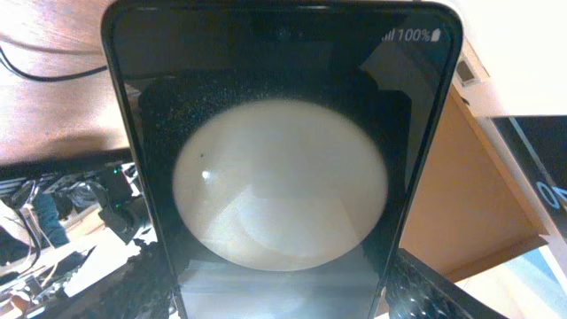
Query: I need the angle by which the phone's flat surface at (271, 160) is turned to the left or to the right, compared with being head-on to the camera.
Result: left by 2°
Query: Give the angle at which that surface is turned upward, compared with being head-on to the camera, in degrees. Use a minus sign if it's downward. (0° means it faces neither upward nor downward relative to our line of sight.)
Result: -27
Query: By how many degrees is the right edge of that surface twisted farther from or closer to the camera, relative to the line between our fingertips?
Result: farther by 1°
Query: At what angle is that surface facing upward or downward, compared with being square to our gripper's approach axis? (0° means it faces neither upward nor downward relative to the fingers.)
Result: down by 1°
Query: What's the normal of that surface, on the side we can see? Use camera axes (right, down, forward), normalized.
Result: [0.01, 0.45, -0.89]
